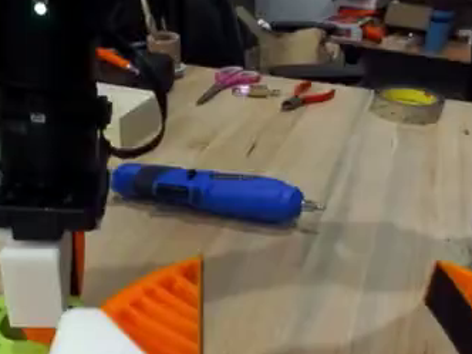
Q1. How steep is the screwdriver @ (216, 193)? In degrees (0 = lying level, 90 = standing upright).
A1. 2°.

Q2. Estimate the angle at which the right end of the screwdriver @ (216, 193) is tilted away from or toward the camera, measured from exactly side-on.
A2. Toward the camera by 15°.

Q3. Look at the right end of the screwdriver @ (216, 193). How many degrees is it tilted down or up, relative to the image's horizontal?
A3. Down by 8°.

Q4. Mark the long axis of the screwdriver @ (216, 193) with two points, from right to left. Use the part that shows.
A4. (323, 208) and (111, 177)

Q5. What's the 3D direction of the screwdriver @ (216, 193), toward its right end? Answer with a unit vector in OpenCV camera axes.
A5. (0.97, 0.14, -0.22)

